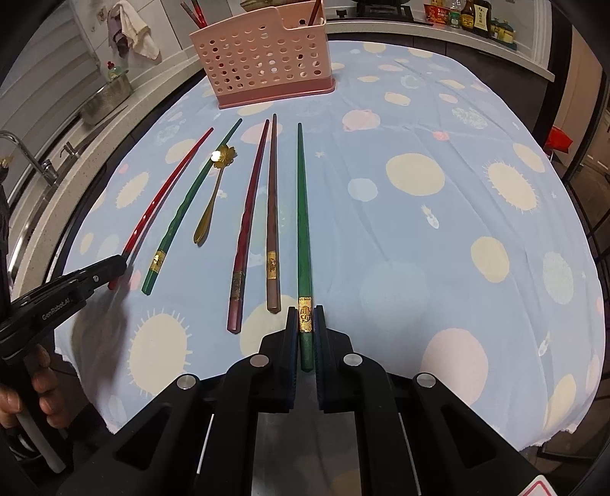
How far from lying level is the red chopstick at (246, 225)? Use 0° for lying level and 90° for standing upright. 1 degree
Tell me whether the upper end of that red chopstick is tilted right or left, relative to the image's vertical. Right
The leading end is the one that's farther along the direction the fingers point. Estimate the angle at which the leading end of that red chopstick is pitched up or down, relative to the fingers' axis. Up by 46 degrees
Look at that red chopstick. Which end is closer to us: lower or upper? The lower end
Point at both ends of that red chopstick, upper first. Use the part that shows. (267, 119) and (233, 333)
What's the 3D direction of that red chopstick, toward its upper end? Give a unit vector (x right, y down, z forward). (-0.01, -0.85, 0.52)
